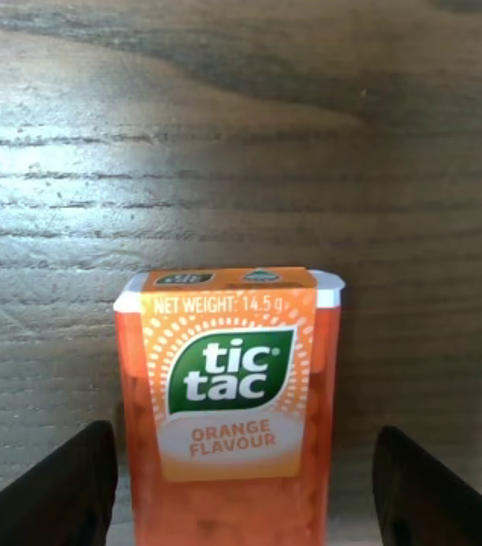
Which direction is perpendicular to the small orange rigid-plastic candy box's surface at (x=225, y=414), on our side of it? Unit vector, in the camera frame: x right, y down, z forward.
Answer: (0.05, 0.22, -0.97)
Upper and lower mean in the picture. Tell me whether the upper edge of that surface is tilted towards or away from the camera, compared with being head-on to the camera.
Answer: Towards
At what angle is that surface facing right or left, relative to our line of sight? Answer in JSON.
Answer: {"direction": "right", "degrees": 2}
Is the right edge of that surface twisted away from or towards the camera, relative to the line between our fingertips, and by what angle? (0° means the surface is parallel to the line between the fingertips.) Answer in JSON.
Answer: {"direction": "away", "degrees": 6}
